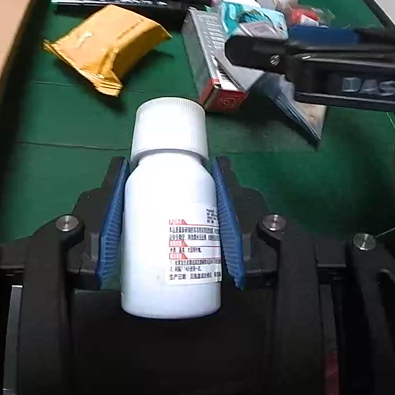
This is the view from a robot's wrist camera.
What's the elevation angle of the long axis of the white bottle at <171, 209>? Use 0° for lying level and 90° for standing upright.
1°
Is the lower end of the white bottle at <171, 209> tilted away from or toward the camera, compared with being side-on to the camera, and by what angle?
toward the camera by 19°
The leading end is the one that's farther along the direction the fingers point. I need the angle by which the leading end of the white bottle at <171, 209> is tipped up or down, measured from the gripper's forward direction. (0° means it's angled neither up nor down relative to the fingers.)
up by 35°
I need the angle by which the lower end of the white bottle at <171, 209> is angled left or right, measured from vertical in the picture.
0°
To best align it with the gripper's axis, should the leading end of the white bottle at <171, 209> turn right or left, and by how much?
0°
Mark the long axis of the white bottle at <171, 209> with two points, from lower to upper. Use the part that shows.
<171, 318> and <170, 97>
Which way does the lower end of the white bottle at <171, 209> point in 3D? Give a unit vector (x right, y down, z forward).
x=0.05, y=0.95, z=-0.32
